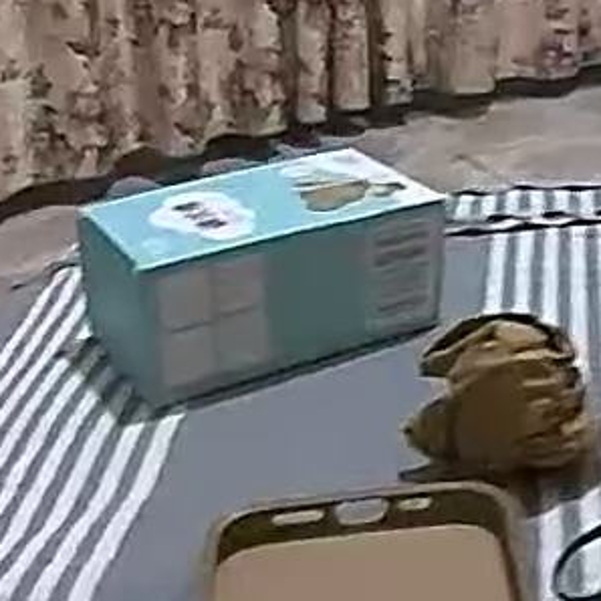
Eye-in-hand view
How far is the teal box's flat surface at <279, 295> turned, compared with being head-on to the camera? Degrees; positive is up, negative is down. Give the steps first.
Normal (right, down, forward): x=0.41, y=0.25, z=-0.88
Result: -16

